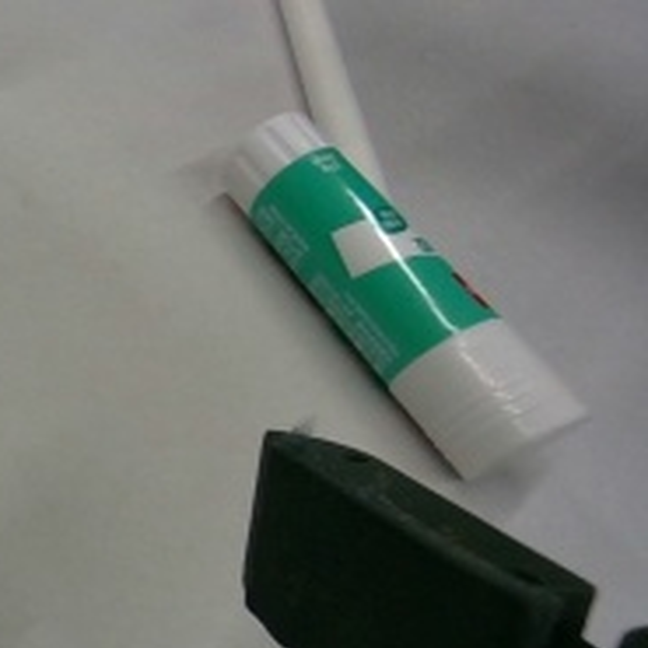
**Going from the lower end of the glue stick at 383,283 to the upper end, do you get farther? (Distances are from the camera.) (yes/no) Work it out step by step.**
Ends: upper 253,133; lower 528,451
Axis, lower to upper (right, down, forward): x=-0.56, y=-0.78, z=0.29
Result: Yes

